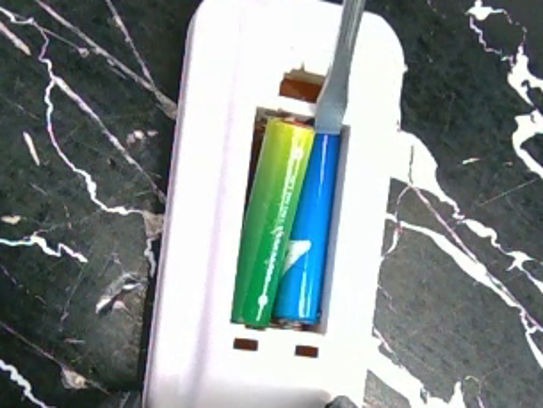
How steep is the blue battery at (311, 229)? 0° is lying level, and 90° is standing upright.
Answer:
3 degrees.
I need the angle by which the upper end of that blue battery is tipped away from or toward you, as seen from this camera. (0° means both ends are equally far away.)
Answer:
Away from me by 7 degrees.
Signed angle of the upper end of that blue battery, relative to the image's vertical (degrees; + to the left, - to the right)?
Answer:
-9
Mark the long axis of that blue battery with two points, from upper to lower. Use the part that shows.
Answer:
(327, 132) and (296, 322)
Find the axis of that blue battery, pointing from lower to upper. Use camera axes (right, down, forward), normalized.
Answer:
[0.16, -0.98, 0.14]
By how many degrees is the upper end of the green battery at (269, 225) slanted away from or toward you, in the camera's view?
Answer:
Away from me by 3 degrees.
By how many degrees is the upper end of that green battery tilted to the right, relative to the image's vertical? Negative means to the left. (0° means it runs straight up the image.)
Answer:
12
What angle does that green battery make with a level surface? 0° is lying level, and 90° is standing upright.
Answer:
8 degrees.
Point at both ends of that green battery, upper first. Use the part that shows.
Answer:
(291, 121) and (247, 325)
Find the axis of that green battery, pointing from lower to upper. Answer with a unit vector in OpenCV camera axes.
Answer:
[0.21, -0.98, 0.07]
